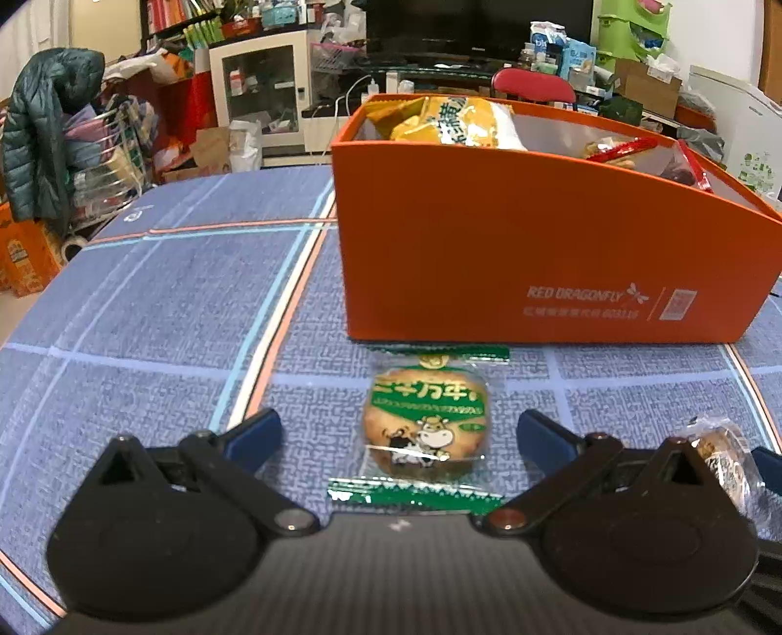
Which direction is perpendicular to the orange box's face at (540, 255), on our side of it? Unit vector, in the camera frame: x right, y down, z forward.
x=-0.05, y=0.67, z=-0.74
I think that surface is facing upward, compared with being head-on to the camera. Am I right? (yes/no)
No.
